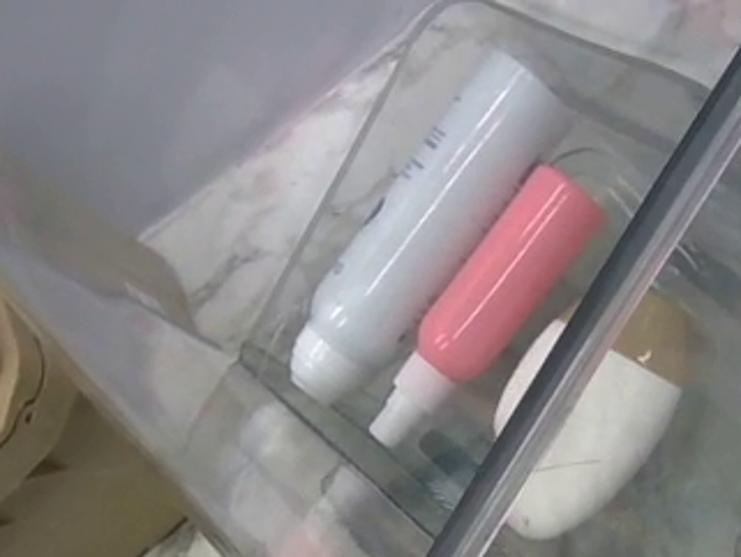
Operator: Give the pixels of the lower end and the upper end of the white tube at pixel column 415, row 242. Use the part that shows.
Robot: column 311, row 396 and column 529, row 73
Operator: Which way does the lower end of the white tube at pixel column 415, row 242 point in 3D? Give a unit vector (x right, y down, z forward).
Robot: [-0.57, 0.82, 0.02]
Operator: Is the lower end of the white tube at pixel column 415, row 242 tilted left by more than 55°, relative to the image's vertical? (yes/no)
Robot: no
